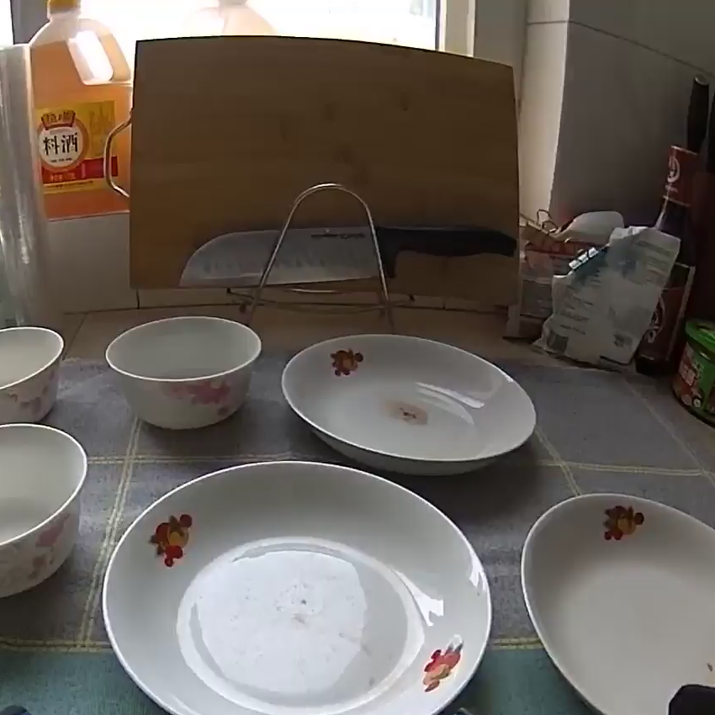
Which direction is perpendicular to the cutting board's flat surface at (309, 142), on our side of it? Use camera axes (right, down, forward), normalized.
[0.16, 0.07, -0.99]
